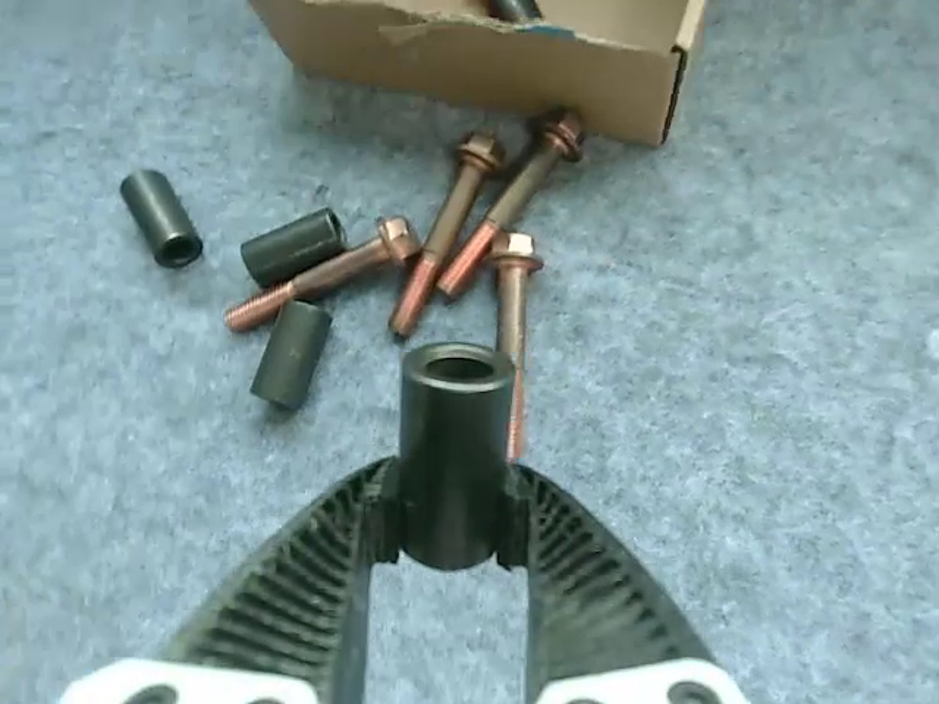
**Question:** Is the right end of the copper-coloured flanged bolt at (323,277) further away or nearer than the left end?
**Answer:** nearer

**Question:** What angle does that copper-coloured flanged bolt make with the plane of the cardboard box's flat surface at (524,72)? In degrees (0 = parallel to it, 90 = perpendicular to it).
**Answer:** 39°

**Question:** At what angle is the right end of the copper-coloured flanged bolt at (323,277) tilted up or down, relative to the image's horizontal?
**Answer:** up by 26°

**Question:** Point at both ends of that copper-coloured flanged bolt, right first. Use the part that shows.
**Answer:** (415,233) and (226,324)

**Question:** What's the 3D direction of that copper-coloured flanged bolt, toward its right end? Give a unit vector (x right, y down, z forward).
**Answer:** (0.90, -0.40, -0.16)

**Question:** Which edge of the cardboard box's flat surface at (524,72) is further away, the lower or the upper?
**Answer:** lower

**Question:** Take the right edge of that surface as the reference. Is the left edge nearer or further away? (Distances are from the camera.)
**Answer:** further away

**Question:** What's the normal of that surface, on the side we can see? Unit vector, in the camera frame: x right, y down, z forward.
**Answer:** (-0.30, 0.94, -0.13)

